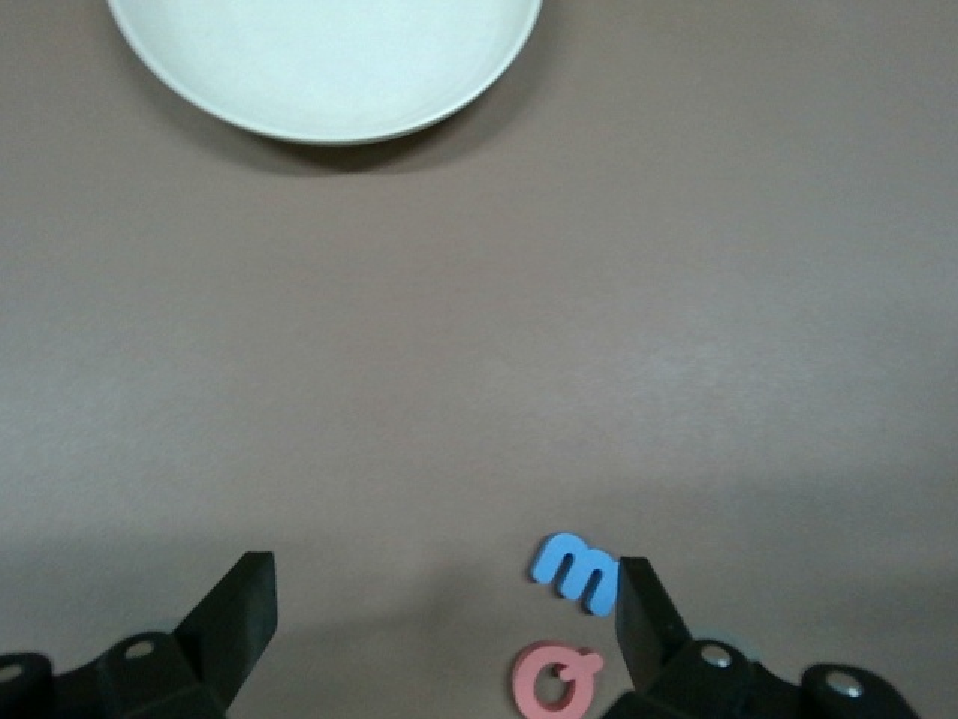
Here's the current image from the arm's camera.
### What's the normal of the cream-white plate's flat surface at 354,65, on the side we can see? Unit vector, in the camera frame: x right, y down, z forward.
[0.10, -0.19, -0.98]

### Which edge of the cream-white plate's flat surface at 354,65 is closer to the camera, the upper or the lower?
The lower edge

